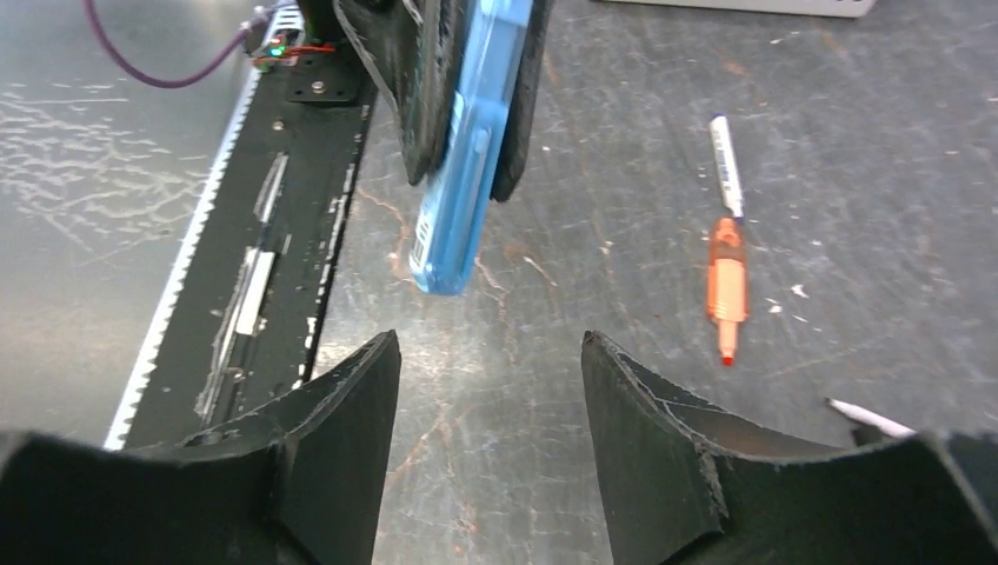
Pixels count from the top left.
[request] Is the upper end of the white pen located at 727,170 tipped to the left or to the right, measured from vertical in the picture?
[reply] left
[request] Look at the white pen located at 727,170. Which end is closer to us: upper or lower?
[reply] lower
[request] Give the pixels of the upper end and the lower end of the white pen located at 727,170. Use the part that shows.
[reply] 716,114 and 738,224
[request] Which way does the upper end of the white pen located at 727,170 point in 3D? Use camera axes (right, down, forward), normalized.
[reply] (0.05, -0.89, 0.46)
